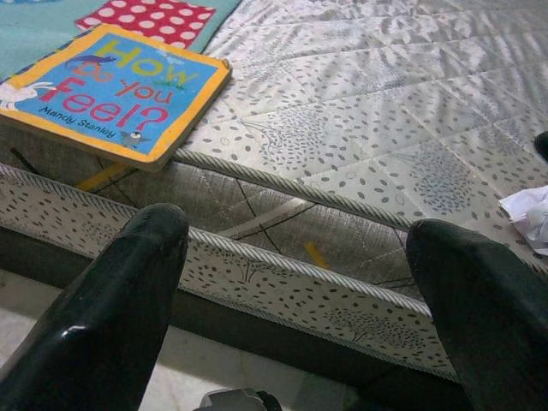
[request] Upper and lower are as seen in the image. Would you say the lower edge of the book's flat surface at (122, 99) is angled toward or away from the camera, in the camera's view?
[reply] toward
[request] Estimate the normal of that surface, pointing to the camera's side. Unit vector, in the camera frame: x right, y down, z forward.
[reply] [0.19, -0.63, -0.75]
